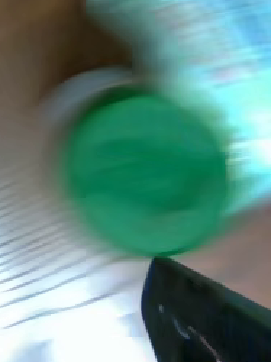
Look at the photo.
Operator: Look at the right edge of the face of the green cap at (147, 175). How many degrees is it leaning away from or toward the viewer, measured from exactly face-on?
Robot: Away by 16°.
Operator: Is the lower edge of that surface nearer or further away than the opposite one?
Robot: Further away.
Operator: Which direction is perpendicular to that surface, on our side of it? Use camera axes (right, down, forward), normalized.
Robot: [0.25, 0.21, -0.94]
